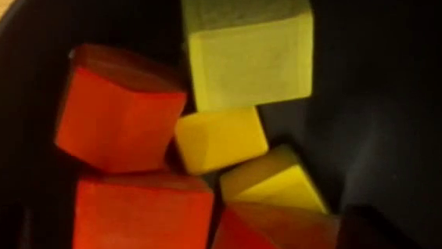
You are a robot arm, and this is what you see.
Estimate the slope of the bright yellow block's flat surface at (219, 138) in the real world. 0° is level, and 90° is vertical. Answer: 6 deg
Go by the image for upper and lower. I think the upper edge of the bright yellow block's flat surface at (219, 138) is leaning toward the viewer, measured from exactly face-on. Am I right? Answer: yes
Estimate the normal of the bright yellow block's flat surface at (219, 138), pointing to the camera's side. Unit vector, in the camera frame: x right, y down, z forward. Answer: x=0.15, y=0.48, z=-0.87
